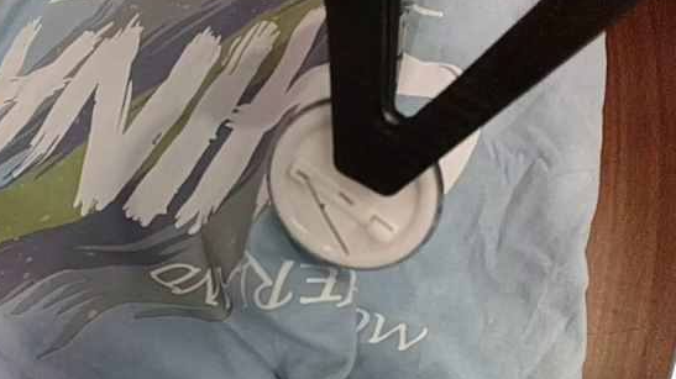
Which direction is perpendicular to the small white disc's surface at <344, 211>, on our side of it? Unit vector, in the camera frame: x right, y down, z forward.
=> x=-0.25, y=0.20, z=-0.95
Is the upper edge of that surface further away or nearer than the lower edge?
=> nearer
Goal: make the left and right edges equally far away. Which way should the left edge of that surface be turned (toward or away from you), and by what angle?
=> turn it 14° toward me
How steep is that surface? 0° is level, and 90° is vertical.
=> 33°
